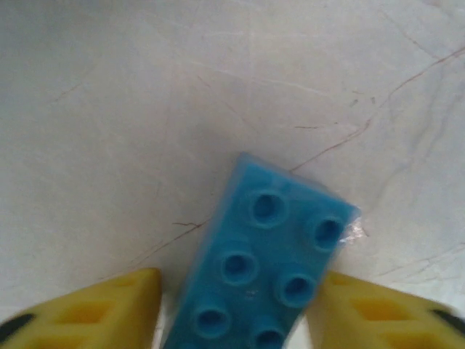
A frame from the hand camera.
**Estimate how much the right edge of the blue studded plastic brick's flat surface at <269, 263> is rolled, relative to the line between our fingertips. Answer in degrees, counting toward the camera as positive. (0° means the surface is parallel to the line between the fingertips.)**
-2

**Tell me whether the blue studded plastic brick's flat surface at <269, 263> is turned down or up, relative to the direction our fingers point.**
Up

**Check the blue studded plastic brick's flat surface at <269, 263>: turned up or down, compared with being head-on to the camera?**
Down

